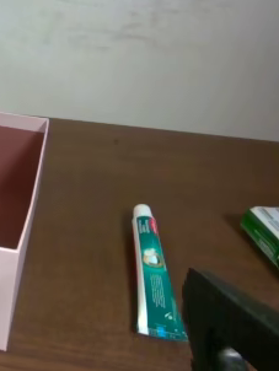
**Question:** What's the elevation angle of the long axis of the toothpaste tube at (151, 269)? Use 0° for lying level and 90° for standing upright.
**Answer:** 6 deg

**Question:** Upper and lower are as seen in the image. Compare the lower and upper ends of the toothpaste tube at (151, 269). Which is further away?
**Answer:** the upper end

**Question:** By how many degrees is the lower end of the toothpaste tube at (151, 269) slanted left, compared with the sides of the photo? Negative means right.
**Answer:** -9

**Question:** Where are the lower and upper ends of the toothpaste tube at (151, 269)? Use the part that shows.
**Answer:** (163, 340) and (141, 204)

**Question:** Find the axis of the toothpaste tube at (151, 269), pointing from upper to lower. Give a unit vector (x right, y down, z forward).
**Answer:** (0.09, 0.62, -0.78)

